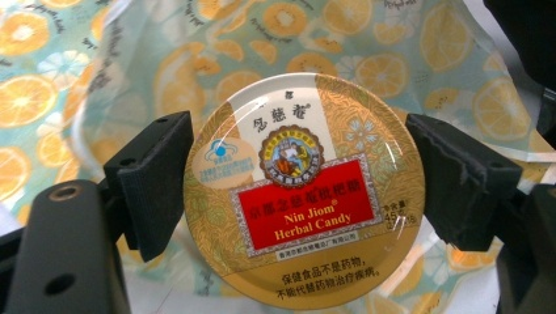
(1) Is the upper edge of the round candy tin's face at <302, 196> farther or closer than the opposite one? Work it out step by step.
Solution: Normal (right, down, forward): (-0.05, 0.08, -1.00)
Result: Closer.
